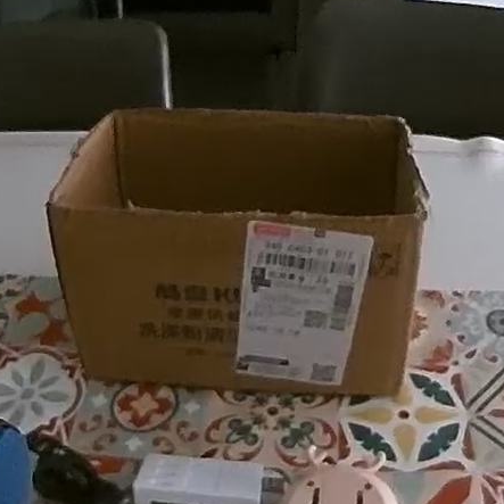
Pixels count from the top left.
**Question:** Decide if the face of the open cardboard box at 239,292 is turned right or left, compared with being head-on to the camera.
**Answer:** Left

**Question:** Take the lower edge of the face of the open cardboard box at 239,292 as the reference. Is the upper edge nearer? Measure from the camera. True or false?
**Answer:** True

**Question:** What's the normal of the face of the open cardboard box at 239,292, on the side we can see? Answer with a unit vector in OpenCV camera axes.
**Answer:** (-0.13, 0.57, -0.81)

